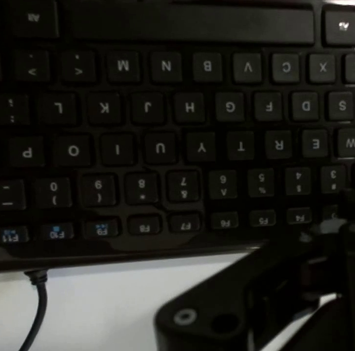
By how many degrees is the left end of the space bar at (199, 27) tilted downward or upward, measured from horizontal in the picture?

1 degree up

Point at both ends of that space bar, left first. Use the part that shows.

(67, 26) and (314, 29)

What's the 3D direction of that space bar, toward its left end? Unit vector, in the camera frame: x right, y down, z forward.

x=-0.99, y=0.06, z=0.13

